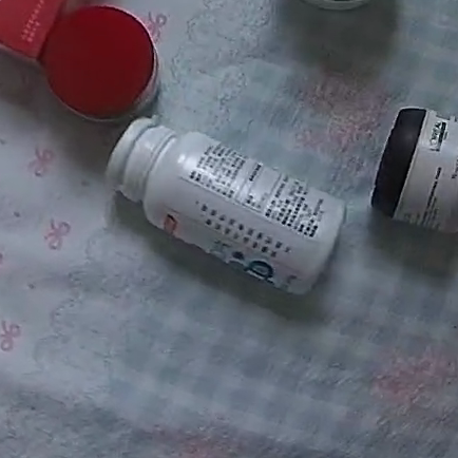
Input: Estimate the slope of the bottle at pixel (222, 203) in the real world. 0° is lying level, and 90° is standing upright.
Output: 9 degrees
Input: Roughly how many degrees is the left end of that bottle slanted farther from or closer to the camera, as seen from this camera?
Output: farther by 8 degrees
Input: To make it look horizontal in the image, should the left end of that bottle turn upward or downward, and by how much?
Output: turn it down by 29 degrees
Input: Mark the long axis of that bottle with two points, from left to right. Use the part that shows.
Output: (118, 142) and (328, 259)
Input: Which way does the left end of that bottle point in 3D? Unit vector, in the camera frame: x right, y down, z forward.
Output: (-0.86, -0.49, 0.11)
